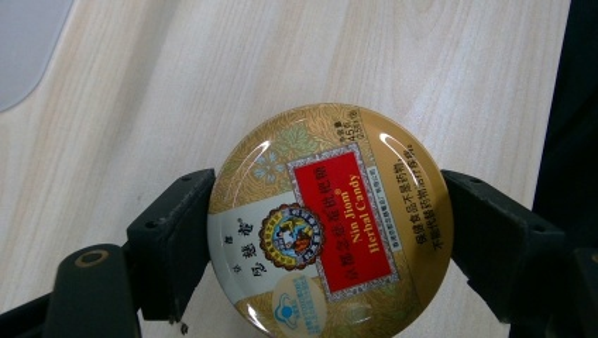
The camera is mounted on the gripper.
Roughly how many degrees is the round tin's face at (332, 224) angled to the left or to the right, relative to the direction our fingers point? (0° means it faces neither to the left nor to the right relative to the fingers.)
1° to the left.
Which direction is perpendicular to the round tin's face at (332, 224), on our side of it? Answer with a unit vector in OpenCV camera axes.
x=-0.01, y=-0.01, z=-1.00
